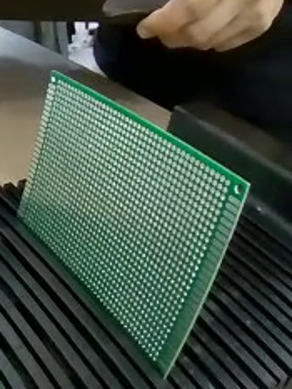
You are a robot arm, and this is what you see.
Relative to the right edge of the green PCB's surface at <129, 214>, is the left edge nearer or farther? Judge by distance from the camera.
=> farther
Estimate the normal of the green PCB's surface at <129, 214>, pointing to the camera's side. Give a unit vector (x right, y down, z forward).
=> [-0.70, 0.00, -0.72]
